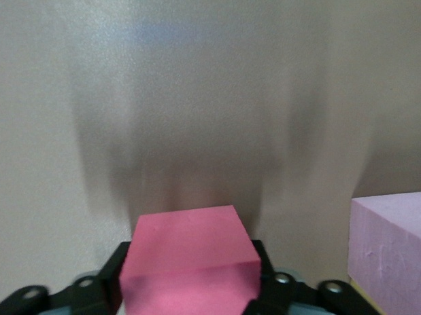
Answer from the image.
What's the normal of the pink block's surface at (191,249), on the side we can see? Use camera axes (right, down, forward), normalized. (-0.05, -0.97, -0.24)
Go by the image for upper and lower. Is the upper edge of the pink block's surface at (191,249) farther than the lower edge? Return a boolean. True
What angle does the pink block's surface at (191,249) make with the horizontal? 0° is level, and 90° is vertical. 89 degrees.
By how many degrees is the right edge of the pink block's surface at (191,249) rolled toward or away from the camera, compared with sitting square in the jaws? Toward the camera by 2 degrees.
